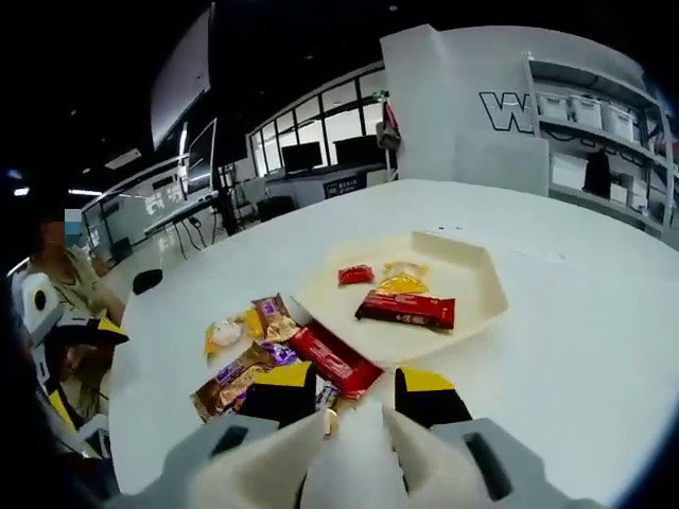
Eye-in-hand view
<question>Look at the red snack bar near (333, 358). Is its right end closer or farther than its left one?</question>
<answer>closer</answer>
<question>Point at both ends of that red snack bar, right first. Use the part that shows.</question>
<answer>(367, 389) and (300, 326)</answer>
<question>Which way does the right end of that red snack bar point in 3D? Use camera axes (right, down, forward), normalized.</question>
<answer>[0.62, 0.30, -0.73]</answer>
